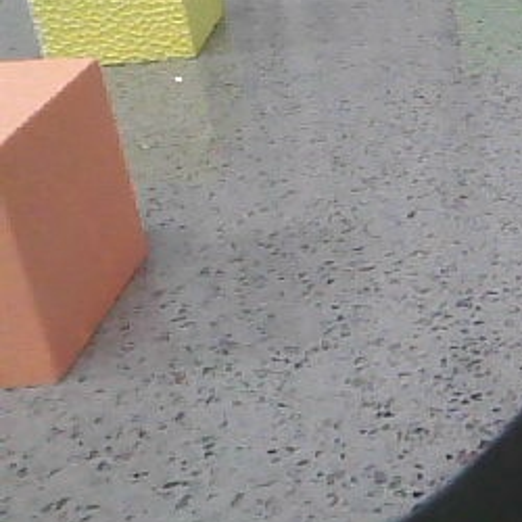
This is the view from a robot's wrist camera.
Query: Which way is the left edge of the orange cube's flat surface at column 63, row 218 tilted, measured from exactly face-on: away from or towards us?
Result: Towards.
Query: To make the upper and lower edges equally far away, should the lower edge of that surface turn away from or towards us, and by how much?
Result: Turn it away from us by 4°.
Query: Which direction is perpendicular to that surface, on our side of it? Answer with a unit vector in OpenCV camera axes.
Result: [0.95, -0.04, -0.30]
